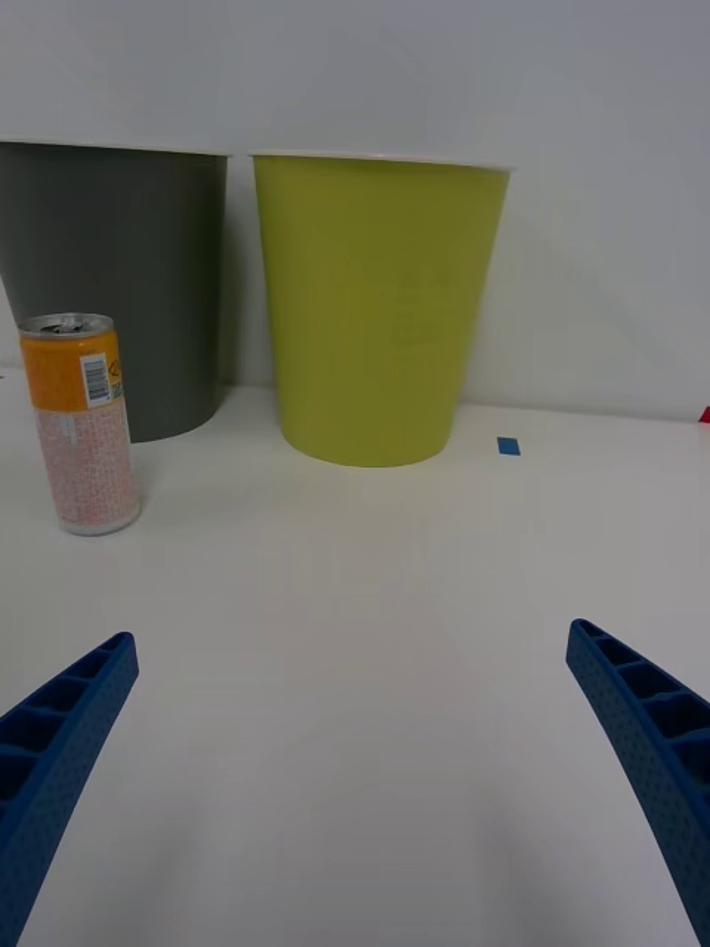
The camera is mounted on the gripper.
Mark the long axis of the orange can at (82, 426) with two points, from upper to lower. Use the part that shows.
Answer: (62, 314) and (102, 533)
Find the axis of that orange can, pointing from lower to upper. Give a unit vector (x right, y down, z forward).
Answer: (0.05, -0.88, -0.47)
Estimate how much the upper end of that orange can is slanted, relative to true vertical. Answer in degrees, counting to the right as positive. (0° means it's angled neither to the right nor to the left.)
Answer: 0
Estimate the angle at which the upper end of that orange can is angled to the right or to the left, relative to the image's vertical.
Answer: left by 10°
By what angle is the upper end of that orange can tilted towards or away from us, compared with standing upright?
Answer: 0°
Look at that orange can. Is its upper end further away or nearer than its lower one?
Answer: nearer
